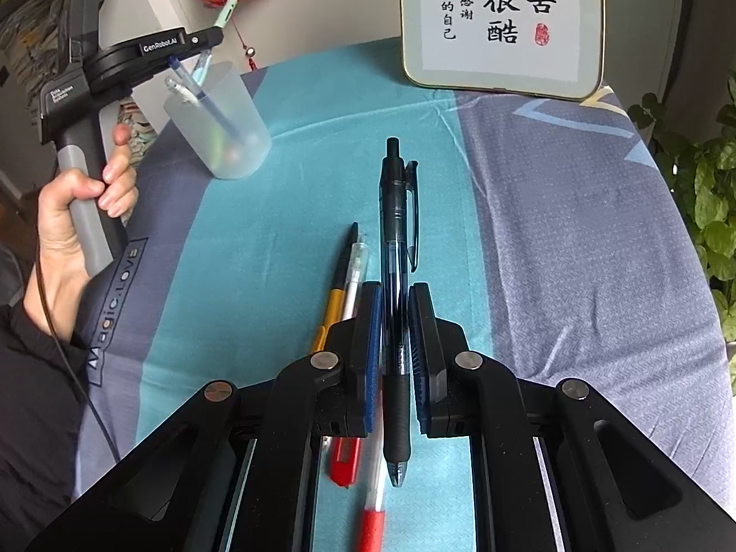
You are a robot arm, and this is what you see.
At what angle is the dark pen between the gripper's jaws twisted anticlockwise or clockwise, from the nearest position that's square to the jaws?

0 deg

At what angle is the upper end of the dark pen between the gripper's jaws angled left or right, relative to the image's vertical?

0 deg

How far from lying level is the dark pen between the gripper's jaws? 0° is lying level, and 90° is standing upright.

17 deg

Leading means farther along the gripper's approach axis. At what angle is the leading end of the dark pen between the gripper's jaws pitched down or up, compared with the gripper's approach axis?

54 deg up

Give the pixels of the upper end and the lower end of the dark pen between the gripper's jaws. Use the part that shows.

(397, 138) and (396, 486)

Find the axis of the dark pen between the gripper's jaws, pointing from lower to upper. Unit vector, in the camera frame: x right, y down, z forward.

[0.02, -0.99, 0.16]

